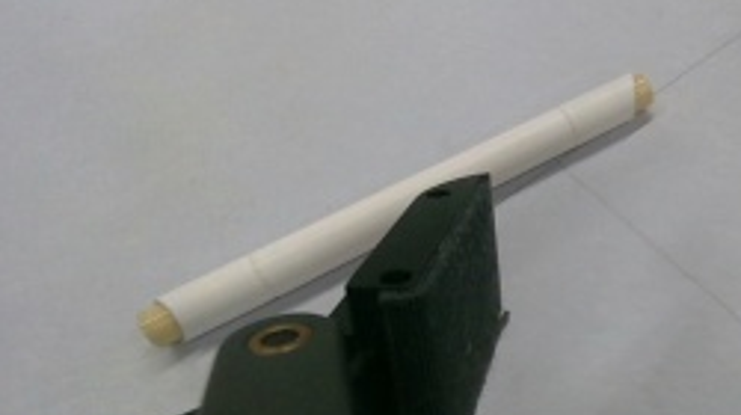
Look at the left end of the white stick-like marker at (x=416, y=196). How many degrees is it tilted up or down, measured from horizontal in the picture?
26° down
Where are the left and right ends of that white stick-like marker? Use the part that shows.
(x=143, y=332) and (x=649, y=81)
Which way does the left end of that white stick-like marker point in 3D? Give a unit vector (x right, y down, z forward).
(-0.88, 0.47, 0.02)
